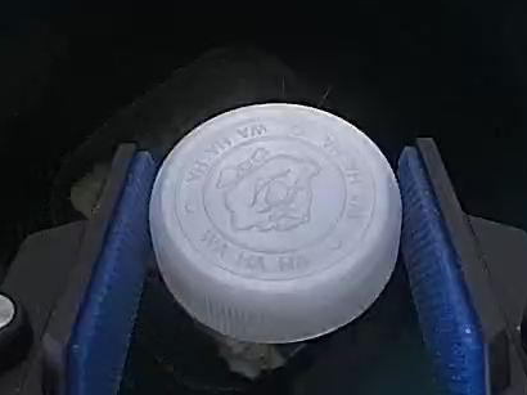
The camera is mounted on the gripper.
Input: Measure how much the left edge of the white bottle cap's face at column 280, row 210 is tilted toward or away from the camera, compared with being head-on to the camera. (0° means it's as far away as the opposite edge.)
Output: 4 degrees away.
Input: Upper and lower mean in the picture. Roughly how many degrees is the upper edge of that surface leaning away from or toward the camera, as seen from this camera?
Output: 23 degrees away.
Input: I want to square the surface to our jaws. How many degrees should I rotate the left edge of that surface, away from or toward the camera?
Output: Turn it 4 degrees toward the camera.
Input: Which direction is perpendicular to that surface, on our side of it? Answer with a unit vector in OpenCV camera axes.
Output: (-0.08, -0.41, -0.91)
